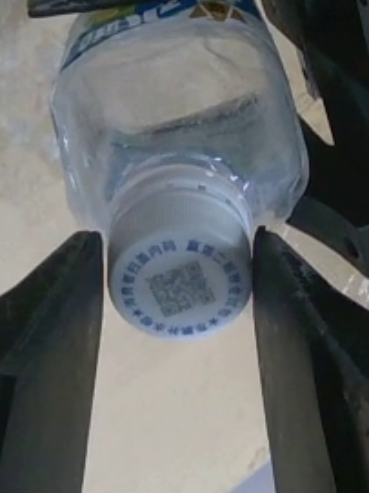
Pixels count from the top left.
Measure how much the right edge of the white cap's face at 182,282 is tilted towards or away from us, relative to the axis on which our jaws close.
Away from us by 6 degrees
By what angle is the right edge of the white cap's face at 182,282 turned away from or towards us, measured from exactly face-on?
Away from us by 7 degrees
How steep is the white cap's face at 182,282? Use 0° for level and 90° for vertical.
26 degrees
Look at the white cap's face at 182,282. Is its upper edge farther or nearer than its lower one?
Nearer
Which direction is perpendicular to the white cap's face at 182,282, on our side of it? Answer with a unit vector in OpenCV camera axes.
x=0.10, y=0.50, z=-0.86
